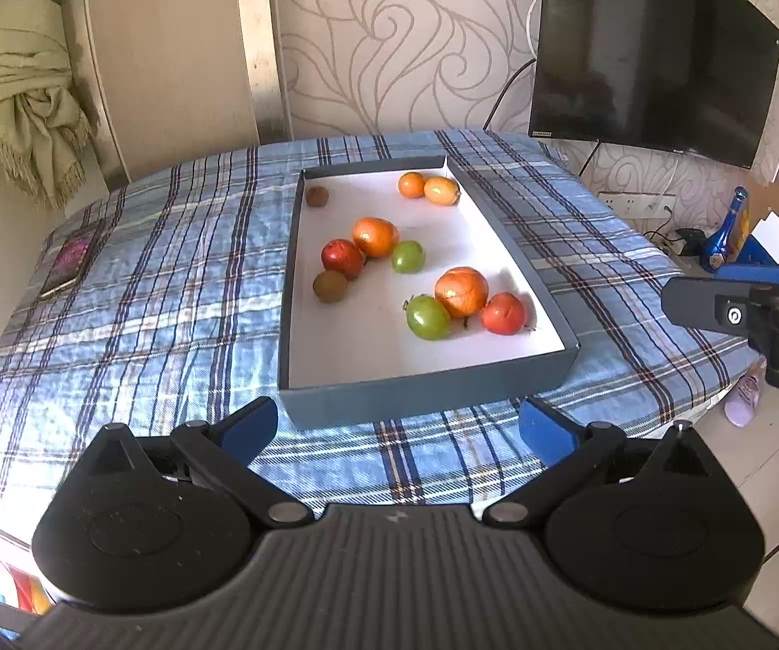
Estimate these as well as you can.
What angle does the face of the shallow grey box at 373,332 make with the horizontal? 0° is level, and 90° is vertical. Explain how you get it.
Normal (right, down, forward): [-0.02, -0.68, -0.73]
Up: [-0.05, -0.69, -0.73]
Result: 1°
